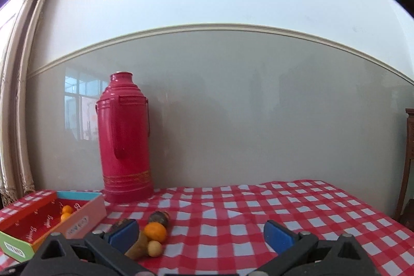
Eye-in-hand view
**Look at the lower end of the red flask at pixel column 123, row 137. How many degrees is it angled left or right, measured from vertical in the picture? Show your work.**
Ends: lower column 129, row 202; upper column 122, row 71
Result: Right by 3°

